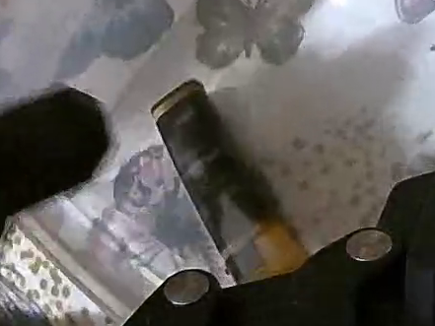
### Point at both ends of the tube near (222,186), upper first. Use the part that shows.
(171,90) and (281,278)

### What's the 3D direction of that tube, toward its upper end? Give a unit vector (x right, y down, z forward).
(-0.43, -0.75, 0.50)

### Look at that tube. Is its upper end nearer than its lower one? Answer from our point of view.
no

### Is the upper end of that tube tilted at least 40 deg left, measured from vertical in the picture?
no

